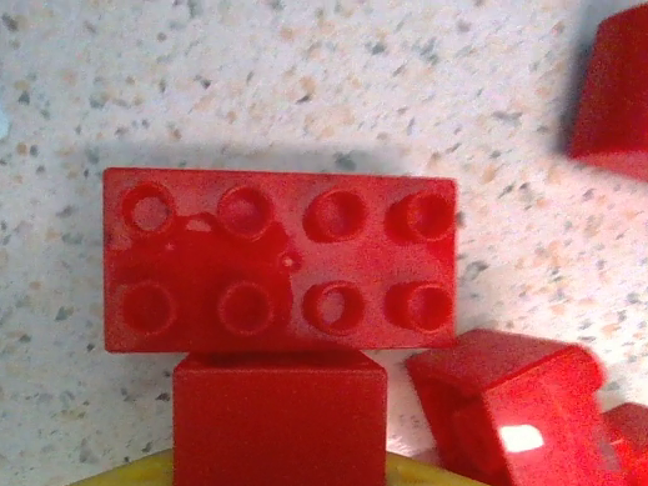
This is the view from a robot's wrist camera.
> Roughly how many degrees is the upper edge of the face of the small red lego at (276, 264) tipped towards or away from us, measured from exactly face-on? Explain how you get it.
Normal (right, down, forward): x=0.23, y=-0.12, z=-0.97
Result: Away by 5°
